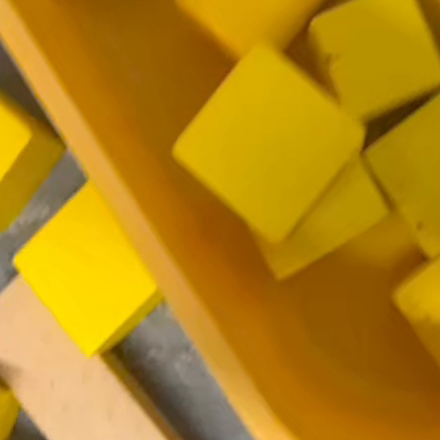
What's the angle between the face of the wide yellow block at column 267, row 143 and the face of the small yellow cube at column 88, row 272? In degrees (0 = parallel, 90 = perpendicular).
3°
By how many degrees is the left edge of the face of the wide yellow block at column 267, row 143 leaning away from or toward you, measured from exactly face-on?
2° away from me
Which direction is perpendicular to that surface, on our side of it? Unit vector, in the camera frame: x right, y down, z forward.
x=-0.09, y=0.02, z=-1.00
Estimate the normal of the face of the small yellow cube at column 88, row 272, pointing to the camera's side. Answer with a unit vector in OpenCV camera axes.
x=-0.07, y=-0.03, z=-1.00
